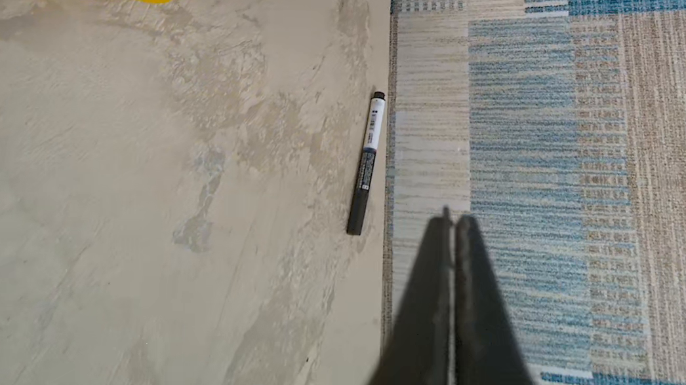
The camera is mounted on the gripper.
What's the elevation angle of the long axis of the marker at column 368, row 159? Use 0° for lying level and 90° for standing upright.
0 degrees

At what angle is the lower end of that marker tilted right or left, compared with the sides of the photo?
left by 11 degrees

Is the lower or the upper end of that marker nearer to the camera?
lower

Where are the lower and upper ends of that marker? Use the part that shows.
column 353, row 235 and column 381, row 91

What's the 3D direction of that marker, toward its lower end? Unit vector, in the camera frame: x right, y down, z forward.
x=-0.18, y=0.96, z=-0.20

